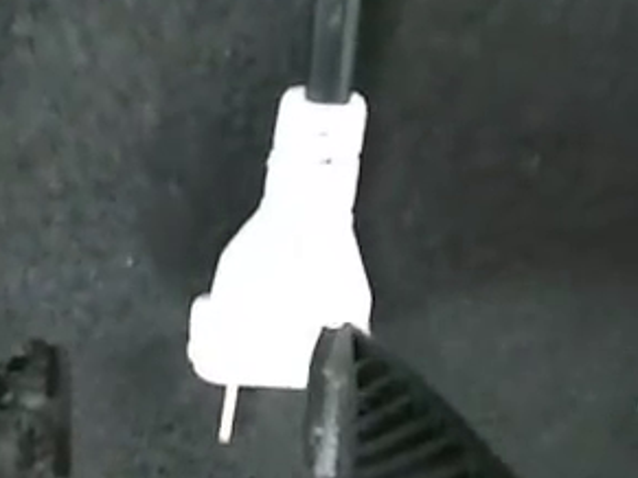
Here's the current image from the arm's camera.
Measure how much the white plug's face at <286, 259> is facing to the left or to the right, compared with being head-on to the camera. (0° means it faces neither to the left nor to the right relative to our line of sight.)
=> 5° to the right
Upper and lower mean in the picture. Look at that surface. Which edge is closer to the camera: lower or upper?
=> The upper edge
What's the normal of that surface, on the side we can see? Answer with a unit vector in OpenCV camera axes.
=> (0.10, 0.42, -0.90)
